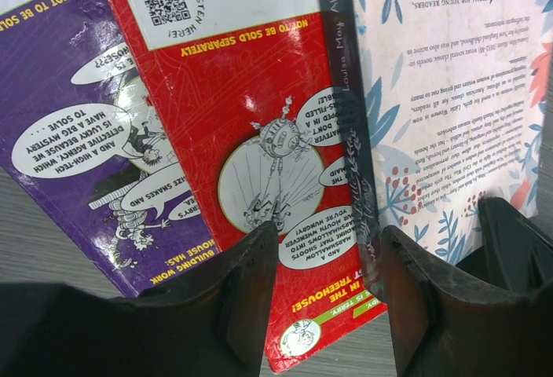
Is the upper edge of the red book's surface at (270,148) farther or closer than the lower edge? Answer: closer
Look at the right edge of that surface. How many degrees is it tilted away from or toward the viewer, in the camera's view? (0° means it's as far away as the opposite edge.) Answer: 10° away
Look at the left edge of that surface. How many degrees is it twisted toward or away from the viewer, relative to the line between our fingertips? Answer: 20° toward
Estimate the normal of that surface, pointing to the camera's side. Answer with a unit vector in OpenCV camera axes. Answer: x=0.19, y=0.35, z=-0.92
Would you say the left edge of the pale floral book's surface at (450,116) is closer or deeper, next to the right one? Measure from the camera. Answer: closer
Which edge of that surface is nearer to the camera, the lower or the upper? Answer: upper
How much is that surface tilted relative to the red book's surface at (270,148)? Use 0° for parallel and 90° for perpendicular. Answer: 12°
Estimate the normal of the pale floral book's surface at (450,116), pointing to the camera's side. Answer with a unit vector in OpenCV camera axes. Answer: x=0.38, y=0.25, z=-0.89
